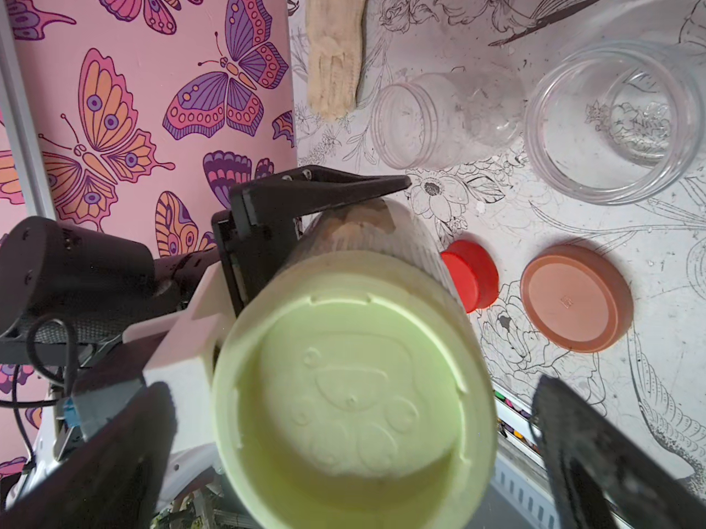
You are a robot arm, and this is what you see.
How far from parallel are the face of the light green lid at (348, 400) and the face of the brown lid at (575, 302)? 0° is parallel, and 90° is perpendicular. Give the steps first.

Normal (right, down, forward): x=-0.15, y=0.31, z=-0.94
Other normal: x=-0.79, y=0.29, z=-0.53
Result: 45 degrees

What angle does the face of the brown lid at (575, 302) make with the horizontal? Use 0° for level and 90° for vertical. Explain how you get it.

Normal (right, down, forward): x=-0.79, y=0.29, z=-0.53
Up: x=-0.80, y=0.29, z=-0.53
Result: 0 degrees

